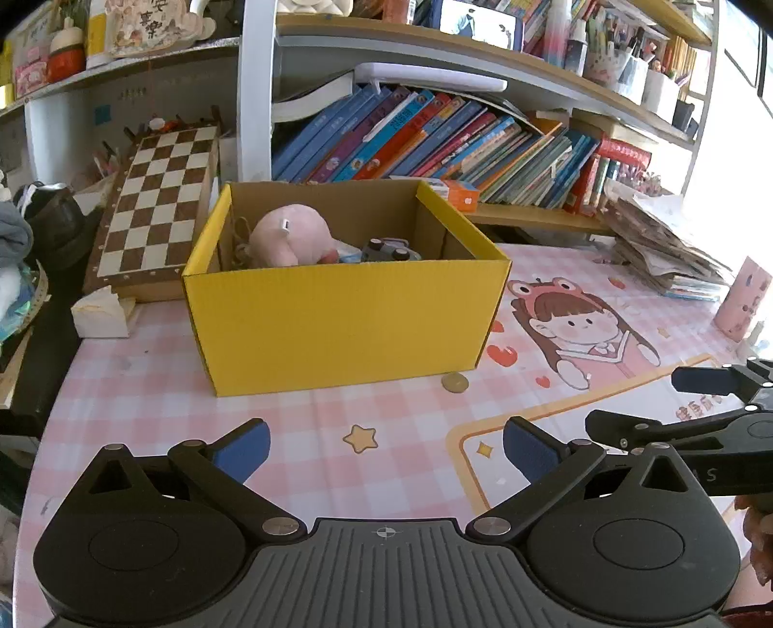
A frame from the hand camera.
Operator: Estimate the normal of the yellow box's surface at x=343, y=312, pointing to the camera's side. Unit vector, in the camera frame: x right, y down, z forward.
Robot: x=0.25, y=0.60, z=-0.76
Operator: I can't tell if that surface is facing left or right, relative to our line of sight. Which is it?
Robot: Right
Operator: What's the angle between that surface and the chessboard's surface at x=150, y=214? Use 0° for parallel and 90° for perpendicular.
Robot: 61 deg
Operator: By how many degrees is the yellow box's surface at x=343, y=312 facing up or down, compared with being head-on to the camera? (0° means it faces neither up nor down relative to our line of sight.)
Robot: Down by 37 deg
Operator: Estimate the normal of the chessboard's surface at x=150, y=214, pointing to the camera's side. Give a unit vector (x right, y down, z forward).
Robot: x=0.20, y=-0.41, z=-0.89
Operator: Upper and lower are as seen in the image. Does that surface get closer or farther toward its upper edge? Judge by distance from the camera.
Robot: Farther
